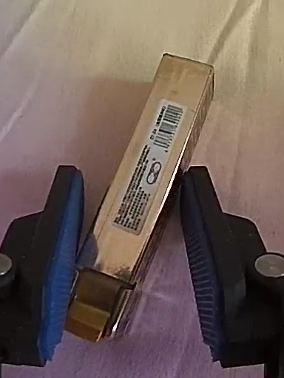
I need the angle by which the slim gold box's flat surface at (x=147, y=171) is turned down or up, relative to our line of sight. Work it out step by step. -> Normal (right, down, forward): [-0.06, -0.29, -0.96]
Result: Up by 19 deg.
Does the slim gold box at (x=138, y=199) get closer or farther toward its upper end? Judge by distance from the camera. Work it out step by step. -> Ends: upper (x=190, y=58); lower (x=82, y=337)
Axis, lower to upper (right, down, forward): [0.34, -0.91, 0.23]
Result: Farther.
